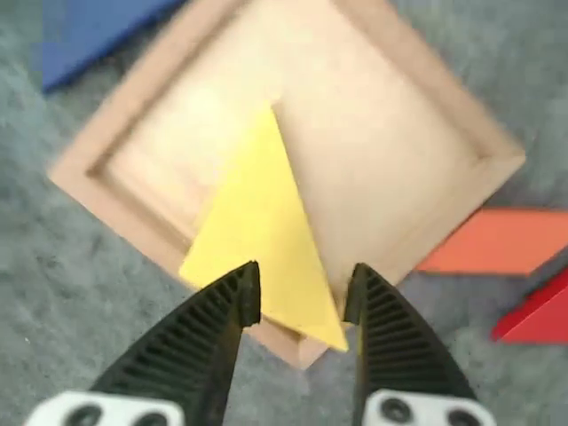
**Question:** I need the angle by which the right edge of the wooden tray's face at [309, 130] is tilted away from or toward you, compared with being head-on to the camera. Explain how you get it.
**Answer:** Normal (right, down, forward): [0.02, 0.23, -0.97]
Result: Away from me by 5 degrees.

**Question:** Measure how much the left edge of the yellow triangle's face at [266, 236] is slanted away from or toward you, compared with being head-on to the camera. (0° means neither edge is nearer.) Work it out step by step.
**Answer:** Normal (right, down, forward): [0.04, 0.16, -0.99]
Result: 0 degrees.

